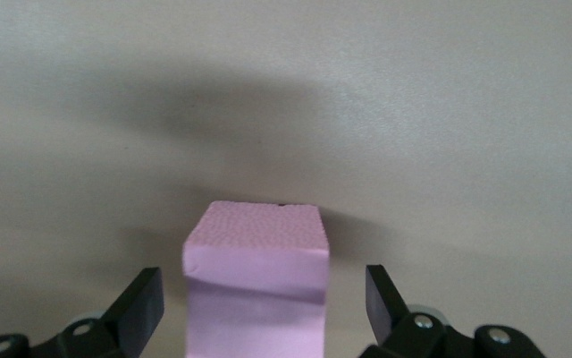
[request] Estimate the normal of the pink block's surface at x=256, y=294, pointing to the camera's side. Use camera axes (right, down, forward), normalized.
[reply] [0.00, 0.24, -0.97]
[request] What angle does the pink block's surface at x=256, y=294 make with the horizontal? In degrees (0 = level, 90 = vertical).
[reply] 1°
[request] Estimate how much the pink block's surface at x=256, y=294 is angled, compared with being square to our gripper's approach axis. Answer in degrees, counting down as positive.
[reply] 2
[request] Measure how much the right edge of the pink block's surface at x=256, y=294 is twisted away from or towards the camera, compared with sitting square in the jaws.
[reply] 0°
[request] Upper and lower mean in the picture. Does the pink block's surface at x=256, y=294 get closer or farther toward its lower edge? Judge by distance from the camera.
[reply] Farther
